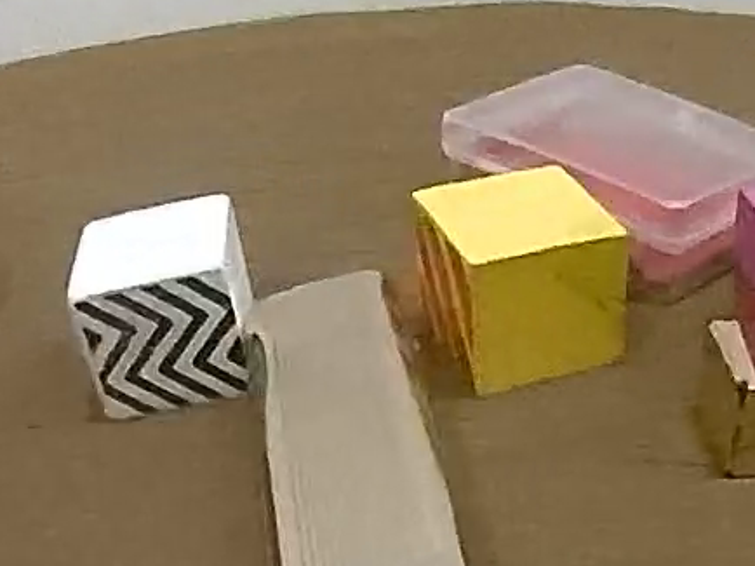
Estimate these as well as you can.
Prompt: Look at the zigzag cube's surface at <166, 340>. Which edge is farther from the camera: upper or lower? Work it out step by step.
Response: Normal (right, down, forward): [0.09, 0.45, -0.89]
Result: The lower edge.

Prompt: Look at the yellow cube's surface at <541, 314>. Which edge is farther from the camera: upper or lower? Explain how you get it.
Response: Normal (right, down, forward): [0.30, 0.40, -0.86]
Result: The lower edge.

